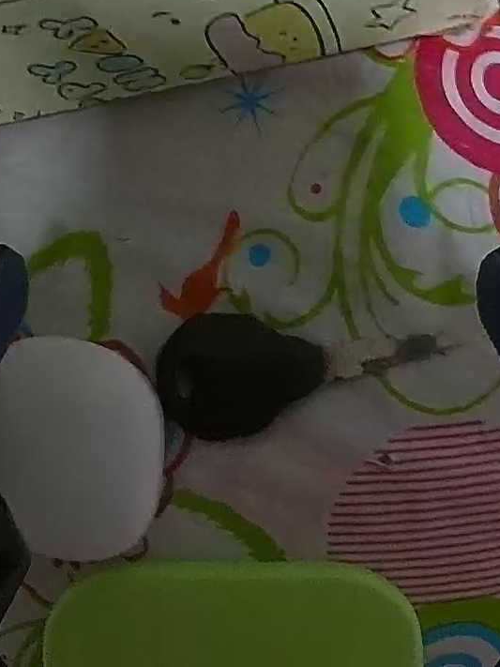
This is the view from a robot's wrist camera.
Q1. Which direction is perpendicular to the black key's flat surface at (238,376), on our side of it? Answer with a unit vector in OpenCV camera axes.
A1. (-0.05, -0.03, -1.00)

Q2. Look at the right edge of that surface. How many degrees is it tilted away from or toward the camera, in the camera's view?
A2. 4 degrees toward

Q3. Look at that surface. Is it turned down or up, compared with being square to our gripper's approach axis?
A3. Up

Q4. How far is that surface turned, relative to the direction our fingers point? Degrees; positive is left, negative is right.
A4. 3

